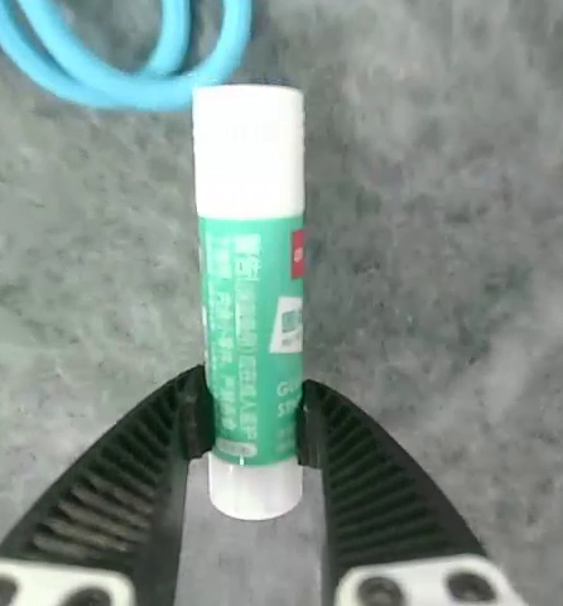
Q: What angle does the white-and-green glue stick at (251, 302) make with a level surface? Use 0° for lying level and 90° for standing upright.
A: 2 deg
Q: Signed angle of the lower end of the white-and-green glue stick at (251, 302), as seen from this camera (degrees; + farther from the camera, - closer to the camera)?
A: 22
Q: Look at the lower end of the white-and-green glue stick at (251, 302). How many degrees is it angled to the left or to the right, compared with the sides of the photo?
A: 1 deg to the right
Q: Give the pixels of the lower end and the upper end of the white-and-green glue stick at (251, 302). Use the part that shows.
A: (253, 520) and (249, 83)
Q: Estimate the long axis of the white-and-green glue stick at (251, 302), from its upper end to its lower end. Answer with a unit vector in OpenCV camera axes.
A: (-0.01, 0.94, 0.33)
